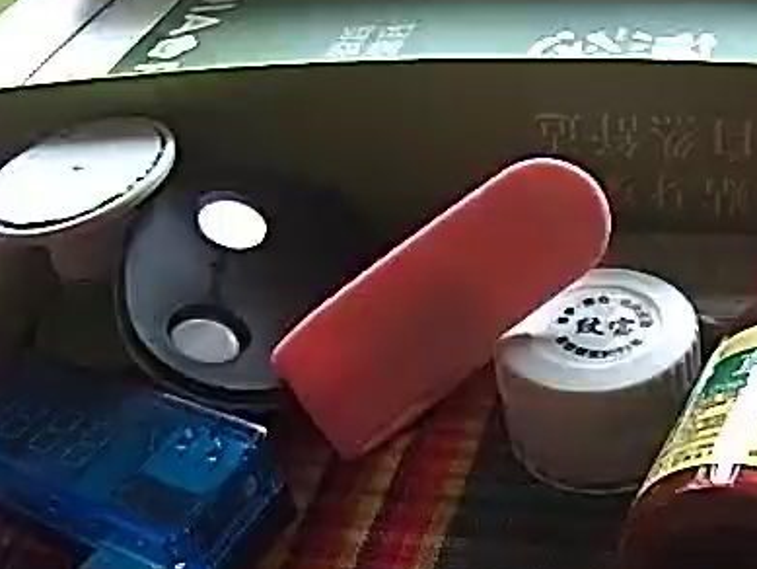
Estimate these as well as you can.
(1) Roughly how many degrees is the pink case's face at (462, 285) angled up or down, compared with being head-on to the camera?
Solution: 7° up
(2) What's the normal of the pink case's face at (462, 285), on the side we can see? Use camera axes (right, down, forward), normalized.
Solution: x=-0.06, y=-0.12, z=-0.99
